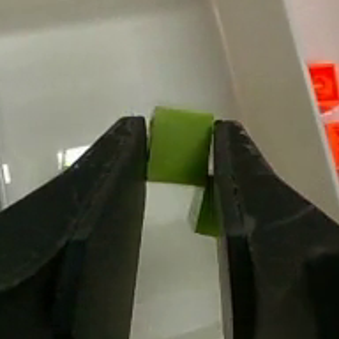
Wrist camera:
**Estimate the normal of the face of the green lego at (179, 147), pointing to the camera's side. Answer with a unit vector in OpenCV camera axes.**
[0.06, -0.10, -0.99]

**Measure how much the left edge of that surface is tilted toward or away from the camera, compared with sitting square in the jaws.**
toward the camera by 7 degrees

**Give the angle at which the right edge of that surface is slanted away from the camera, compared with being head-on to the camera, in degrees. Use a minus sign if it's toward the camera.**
4

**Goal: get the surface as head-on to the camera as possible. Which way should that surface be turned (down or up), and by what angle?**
turn it down by 8 degrees

